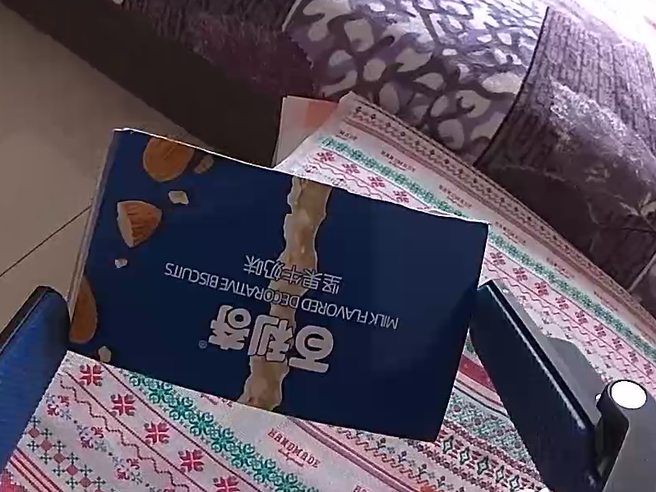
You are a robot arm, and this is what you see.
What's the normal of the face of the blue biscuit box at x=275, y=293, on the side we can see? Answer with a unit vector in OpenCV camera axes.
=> [0.17, -0.03, -0.98]
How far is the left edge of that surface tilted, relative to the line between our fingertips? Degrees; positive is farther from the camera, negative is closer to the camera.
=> -3
